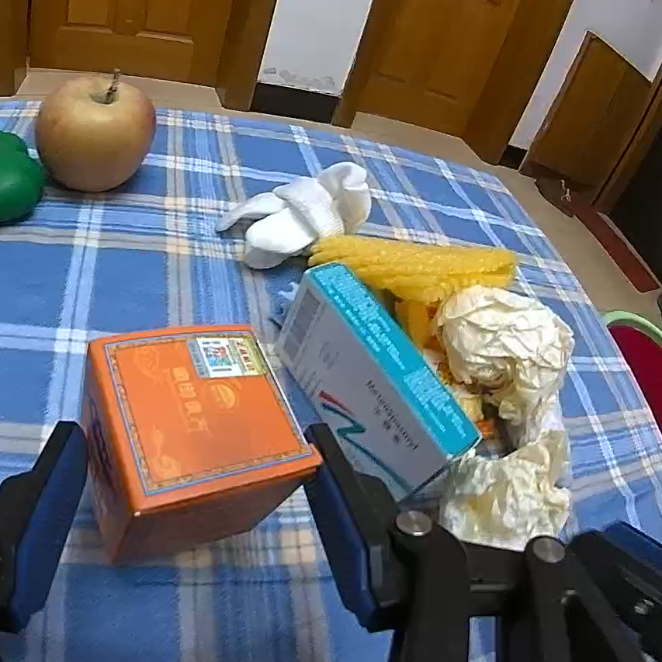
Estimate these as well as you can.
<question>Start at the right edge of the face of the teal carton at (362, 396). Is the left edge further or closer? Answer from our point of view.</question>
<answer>Further.</answer>
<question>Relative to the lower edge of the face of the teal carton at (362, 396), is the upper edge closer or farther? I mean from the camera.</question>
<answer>Closer.</answer>
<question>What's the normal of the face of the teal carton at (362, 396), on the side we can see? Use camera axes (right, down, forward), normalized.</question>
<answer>x=-0.74, y=0.22, z=-0.64</answer>
